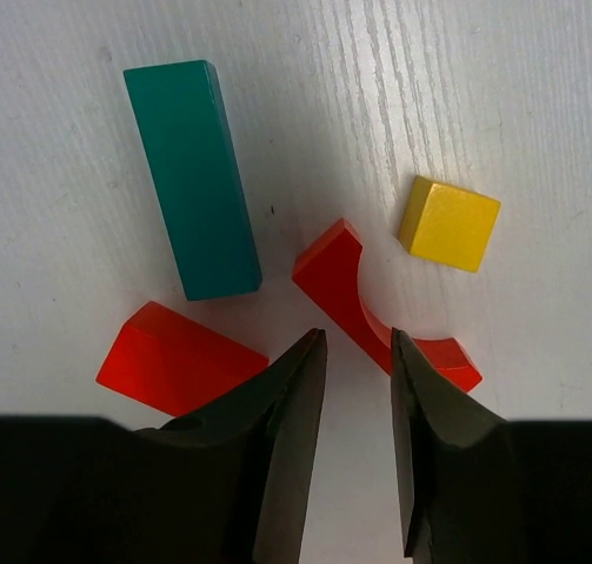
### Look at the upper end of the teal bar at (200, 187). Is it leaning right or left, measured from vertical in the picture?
left

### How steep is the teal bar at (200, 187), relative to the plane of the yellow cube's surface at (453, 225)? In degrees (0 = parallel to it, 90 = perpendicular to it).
0 deg

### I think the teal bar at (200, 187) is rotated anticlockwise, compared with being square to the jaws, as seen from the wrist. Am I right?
yes

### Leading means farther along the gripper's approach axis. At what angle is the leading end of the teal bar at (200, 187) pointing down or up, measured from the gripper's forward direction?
up by 58 deg

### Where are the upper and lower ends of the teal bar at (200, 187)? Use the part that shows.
(168, 63) and (227, 297)

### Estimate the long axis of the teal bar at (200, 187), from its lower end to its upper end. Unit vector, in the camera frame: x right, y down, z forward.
[-0.19, -0.94, -0.27]

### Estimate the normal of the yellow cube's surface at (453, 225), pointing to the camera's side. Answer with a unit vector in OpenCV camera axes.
[-0.08, 0.28, -0.96]

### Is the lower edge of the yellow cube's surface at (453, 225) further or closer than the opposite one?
further

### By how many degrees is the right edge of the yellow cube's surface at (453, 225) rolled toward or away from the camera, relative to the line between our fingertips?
away from the camera by 5 deg

